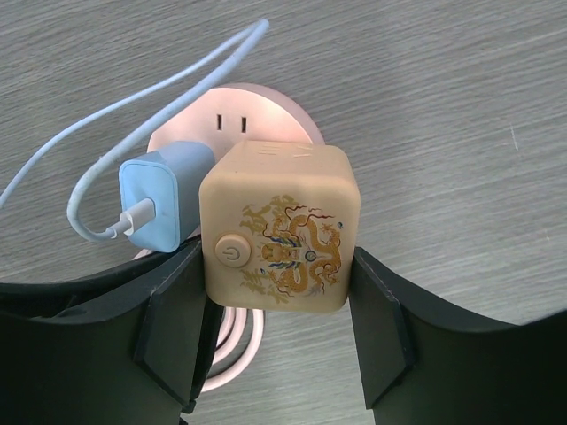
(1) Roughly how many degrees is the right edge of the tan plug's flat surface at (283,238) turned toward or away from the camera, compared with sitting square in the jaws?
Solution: Toward by 5°.
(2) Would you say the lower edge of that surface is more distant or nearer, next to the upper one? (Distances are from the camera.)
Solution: More distant.
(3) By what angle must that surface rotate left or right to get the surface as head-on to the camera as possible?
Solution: Turn it right by 6°.
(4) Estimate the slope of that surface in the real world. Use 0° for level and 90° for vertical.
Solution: 11°.
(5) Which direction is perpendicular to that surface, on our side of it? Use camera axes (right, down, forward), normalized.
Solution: [-0.09, 0.24, -0.97]
